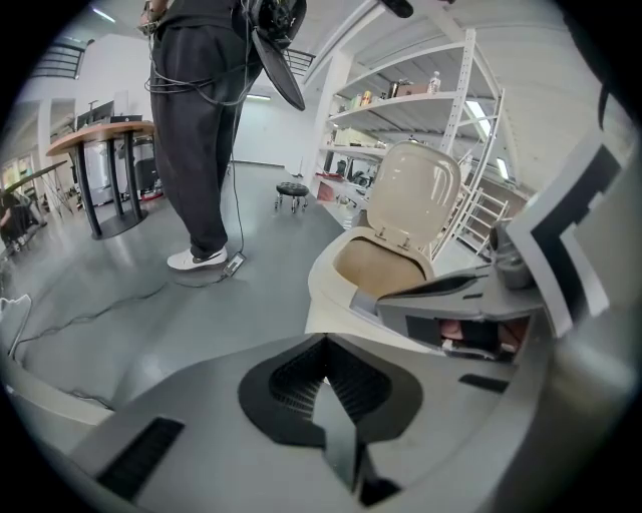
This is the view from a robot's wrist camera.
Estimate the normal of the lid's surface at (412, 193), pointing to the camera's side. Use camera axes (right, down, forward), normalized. (-0.36, 0.37, -0.86)
